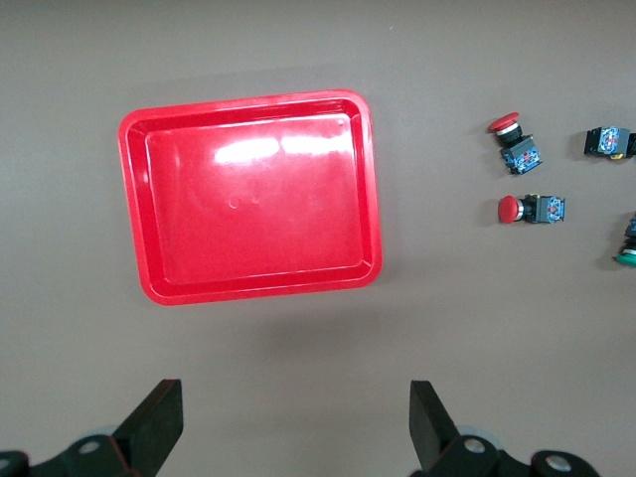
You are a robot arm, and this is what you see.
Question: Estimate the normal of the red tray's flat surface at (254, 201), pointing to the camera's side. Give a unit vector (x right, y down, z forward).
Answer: x=0.01, y=0.11, z=-0.99

